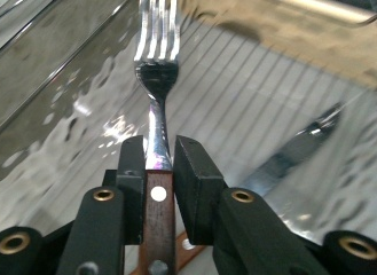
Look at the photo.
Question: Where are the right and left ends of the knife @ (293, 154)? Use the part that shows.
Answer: (346, 108) and (247, 193)

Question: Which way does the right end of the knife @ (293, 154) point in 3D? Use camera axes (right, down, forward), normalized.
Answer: x=0.75, y=-0.58, z=0.33

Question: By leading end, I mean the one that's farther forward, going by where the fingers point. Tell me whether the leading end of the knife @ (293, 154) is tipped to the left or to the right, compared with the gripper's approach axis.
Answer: Right

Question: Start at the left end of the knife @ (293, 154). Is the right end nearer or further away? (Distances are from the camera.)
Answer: Further away

